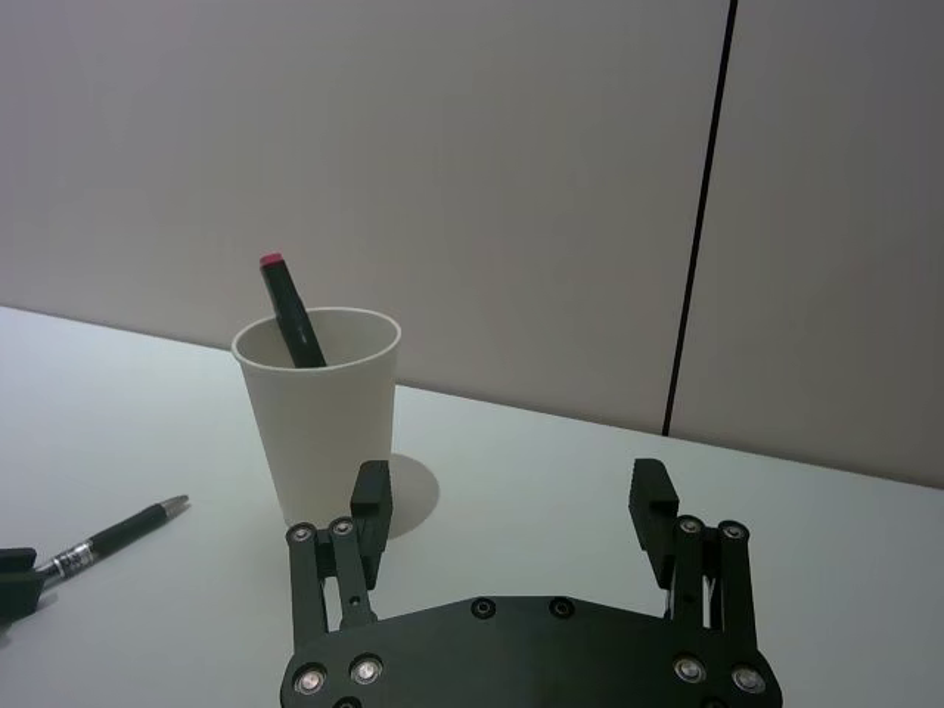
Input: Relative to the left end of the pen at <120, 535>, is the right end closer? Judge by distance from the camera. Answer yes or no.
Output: No
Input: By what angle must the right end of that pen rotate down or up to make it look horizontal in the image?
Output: Turn it down by 29 degrees
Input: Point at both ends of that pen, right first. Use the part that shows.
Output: <188, 498> and <41, 578>
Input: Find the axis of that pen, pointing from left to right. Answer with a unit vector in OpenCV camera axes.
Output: (0.50, -0.28, 0.82)
